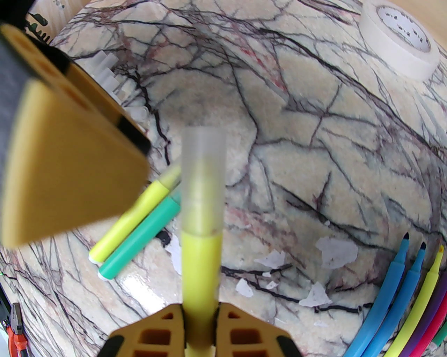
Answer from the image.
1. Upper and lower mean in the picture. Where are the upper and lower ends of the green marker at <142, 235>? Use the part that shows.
<185, 190> and <101, 278>
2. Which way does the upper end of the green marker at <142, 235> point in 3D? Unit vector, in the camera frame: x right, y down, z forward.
[0.69, -0.72, 0.06]
